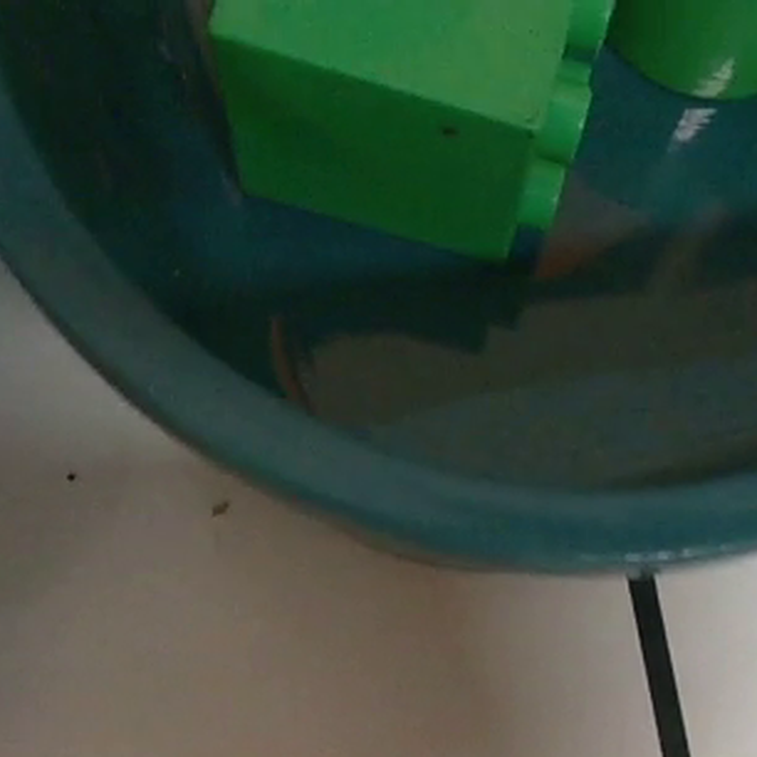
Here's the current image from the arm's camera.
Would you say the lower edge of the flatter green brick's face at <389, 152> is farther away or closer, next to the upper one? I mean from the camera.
farther away
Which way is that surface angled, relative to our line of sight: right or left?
left
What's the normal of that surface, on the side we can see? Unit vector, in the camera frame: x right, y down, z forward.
x=-0.24, y=0.89, z=-0.38
